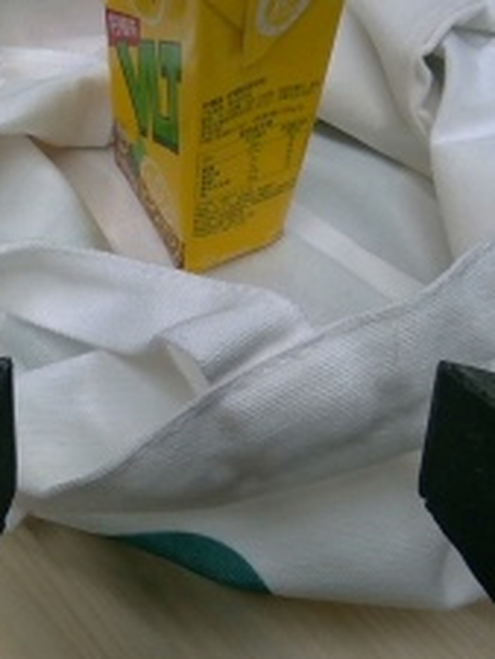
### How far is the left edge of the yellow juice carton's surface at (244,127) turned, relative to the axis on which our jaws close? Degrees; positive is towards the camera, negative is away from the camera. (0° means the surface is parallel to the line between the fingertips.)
24

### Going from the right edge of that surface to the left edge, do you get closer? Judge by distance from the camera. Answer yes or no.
Yes.

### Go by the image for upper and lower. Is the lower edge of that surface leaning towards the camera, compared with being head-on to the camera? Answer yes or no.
No.

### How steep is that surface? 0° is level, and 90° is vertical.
90°.

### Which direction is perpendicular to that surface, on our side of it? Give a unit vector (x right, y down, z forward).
(0.47, 0.77, -0.43)

